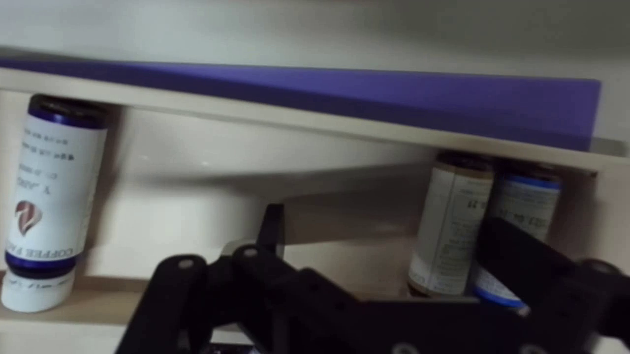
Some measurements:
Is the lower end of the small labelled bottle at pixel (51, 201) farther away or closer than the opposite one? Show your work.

Ends: lower (31, 312); upper (71, 98)
Axis, upper to lower (right, down, forward): [-0.29, 0.94, 0.16]
Result: farther away

